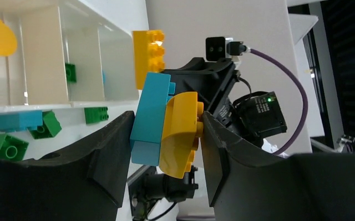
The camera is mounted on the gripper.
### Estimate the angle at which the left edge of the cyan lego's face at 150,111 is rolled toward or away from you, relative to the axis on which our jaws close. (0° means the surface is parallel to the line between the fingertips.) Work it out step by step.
Normal (right, down, forward): (0.08, -0.67, -0.73)
Line between the fingertips: (1.00, -0.01, -0.01)
Result: 5° toward

